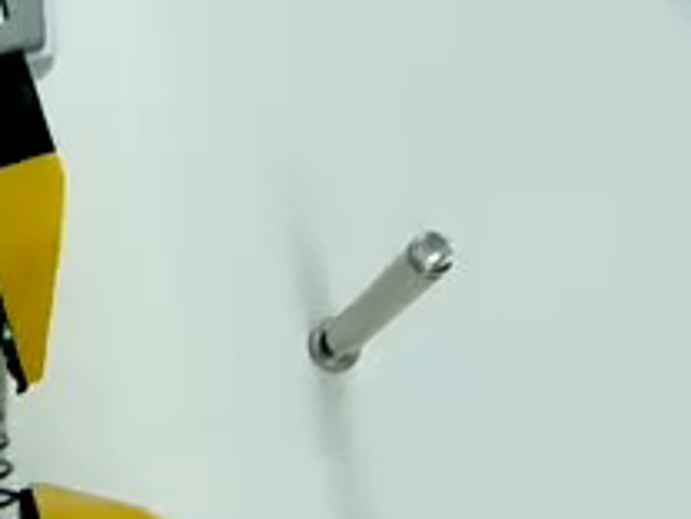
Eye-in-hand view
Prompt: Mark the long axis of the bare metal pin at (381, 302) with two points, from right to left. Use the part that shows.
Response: (445, 239) and (314, 362)

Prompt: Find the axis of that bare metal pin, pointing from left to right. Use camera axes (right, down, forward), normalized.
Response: [0.42, -0.46, -0.78]

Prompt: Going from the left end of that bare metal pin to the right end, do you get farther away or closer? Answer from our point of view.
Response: closer

